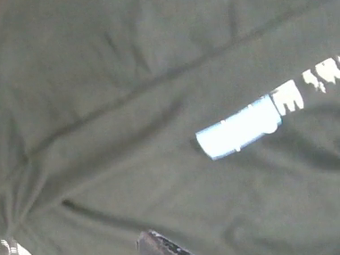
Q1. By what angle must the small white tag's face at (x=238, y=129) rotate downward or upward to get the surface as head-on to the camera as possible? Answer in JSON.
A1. {"turn": "up", "degrees": 14}

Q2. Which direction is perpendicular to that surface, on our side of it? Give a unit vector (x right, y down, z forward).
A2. (0.02, 0.23, -0.97)

